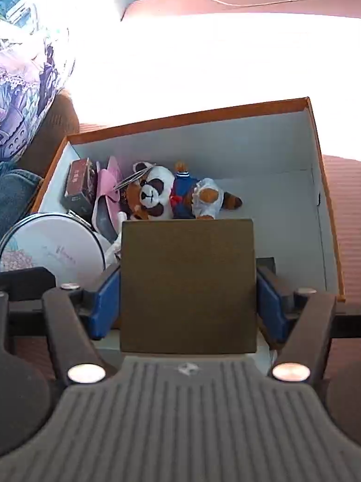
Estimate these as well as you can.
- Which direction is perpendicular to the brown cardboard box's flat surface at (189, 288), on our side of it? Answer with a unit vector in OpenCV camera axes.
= (-0.10, -0.11, -0.99)
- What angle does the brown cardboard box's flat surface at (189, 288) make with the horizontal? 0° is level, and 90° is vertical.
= 27 deg
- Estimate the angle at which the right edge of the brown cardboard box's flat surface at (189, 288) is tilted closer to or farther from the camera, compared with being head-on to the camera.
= closer by 5 deg
